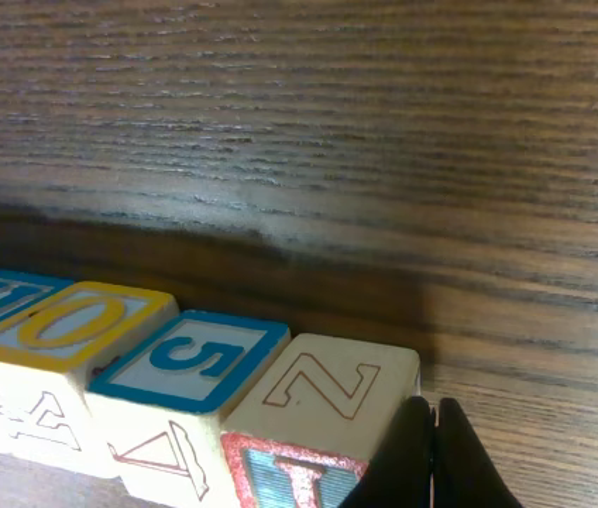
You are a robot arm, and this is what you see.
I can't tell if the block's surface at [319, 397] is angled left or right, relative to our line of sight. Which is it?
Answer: left
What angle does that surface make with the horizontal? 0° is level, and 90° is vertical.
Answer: 86°
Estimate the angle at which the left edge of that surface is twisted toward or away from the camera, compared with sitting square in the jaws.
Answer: 0°
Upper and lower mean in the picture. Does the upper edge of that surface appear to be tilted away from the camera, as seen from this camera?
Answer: yes
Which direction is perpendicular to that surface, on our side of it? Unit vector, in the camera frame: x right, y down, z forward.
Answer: (-0.14, -0.87, -0.48)
